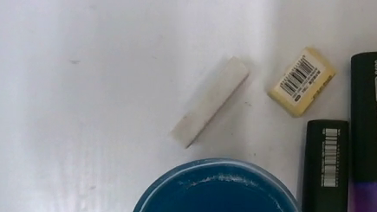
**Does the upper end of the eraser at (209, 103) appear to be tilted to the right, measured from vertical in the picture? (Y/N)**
Y

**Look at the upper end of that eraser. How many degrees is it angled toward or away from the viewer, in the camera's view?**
Away from the viewer by 3 deg

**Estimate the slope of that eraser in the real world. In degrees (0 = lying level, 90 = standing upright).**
2 deg

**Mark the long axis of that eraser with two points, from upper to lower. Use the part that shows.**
(242, 62) and (178, 142)

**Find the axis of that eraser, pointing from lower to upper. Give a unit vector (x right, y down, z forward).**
(0.63, -0.78, 0.00)

